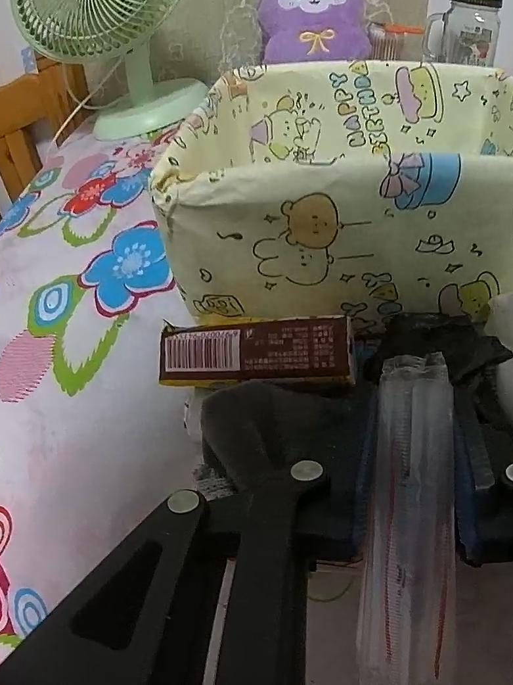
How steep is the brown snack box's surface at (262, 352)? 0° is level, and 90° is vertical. 29 degrees
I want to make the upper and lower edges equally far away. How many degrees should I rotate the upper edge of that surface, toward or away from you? turn it 7 degrees toward me
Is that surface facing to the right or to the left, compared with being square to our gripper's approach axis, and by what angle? 5 degrees to the right
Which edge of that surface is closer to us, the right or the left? the right edge
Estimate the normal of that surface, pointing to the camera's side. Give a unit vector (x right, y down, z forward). x=-0.27, y=-0.14, z=-0.95
